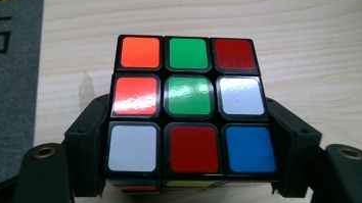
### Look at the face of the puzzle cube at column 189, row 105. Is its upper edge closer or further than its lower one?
further

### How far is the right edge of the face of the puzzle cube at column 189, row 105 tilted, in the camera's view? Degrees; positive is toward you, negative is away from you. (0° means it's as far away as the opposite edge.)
-9

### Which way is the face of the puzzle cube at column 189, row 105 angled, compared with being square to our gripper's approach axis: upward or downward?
up

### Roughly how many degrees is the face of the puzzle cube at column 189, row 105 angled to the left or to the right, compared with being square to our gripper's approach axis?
right by 3°

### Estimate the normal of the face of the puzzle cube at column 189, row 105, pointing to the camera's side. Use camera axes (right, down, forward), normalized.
x=0.11, y=-0.43, z=-0.90

